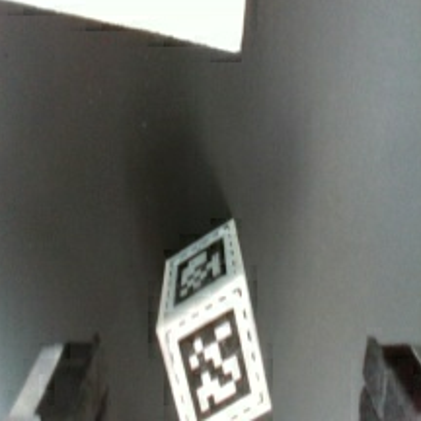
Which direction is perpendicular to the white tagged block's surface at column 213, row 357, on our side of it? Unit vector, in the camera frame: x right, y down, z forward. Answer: [0.01, 0.31, -0.95]
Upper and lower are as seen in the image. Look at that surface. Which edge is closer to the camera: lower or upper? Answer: the upper edge
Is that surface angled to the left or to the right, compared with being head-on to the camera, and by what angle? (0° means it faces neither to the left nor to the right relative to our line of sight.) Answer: to the right by 2°
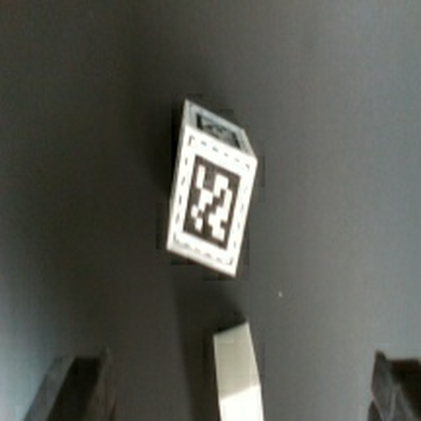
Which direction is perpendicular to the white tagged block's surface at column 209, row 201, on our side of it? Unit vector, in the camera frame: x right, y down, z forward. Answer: [0.06, 0.35, -0.93]
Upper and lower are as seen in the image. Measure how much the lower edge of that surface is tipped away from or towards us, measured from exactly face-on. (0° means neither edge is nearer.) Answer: away from us by 20°
